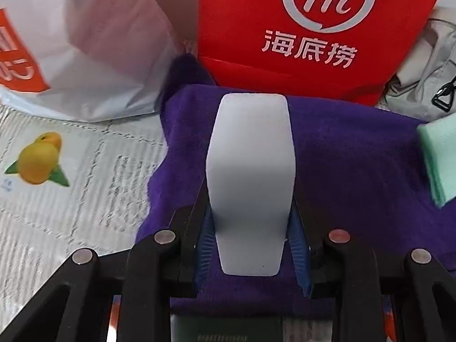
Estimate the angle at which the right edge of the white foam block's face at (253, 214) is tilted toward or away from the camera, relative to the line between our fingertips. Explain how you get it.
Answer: Normal (right, down, forward): x=-0.05, y=0.65, z=-0.76
Line between the fingertips: x=1.00, y=0.01, z=-0.07
Result: Away from the camera by 1°
